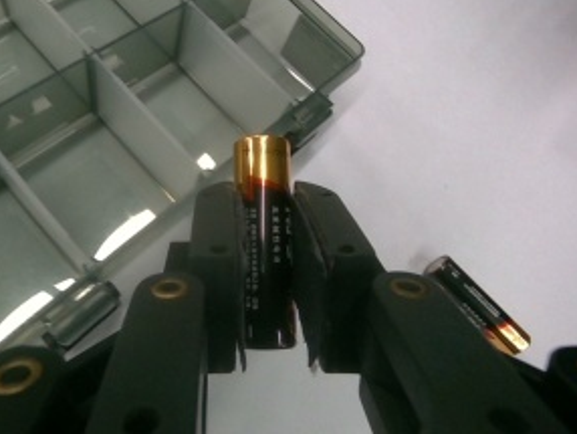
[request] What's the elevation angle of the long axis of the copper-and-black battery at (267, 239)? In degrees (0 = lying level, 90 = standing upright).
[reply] 6 degrees
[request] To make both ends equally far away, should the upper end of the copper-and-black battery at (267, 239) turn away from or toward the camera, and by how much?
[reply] Turn it 9 degrees toward the camera
